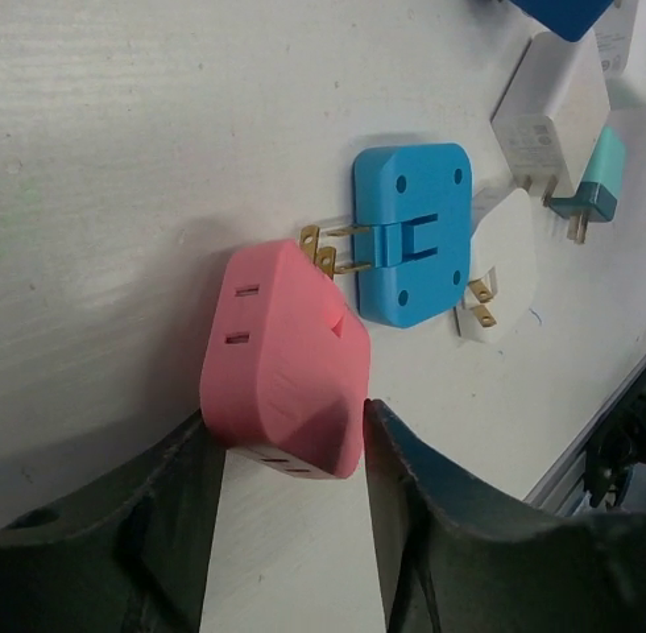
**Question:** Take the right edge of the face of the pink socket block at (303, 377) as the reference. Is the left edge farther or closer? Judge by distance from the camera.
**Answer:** Closer

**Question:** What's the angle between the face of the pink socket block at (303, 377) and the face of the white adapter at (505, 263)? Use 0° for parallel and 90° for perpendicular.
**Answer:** 20°

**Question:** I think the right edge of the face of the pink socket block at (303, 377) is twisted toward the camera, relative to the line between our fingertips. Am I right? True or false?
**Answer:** False

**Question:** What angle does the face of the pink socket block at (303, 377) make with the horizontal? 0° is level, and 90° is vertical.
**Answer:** 19°

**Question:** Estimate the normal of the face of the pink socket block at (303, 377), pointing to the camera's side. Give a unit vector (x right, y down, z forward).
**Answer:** [0.84, -0.08, -0.53]

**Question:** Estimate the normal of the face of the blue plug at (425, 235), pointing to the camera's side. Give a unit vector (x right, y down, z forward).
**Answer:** [0.69, 0.17, -0.70]

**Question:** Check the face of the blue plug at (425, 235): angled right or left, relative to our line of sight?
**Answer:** Right

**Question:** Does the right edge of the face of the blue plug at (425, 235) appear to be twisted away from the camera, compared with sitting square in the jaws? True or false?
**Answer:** True

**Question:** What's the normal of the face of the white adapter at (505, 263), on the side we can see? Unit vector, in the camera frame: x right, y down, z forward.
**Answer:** [0.69, 0.18, -0.70]

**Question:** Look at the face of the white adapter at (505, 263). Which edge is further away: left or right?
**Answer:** Right

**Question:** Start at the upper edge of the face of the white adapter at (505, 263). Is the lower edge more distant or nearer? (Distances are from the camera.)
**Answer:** More distant

